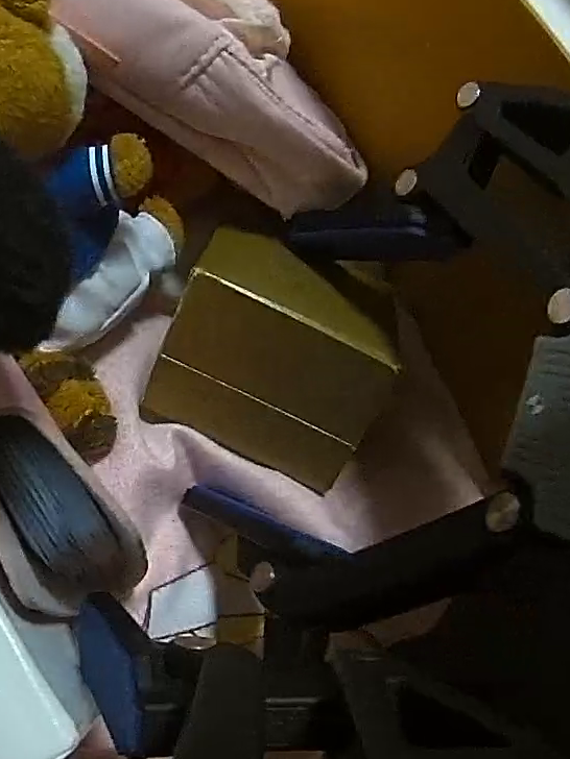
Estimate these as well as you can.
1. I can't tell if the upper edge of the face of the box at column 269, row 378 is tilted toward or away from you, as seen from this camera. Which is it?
Toward.
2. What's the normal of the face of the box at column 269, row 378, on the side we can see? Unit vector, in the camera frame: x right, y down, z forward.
(0.08, 0.36, -0.93)
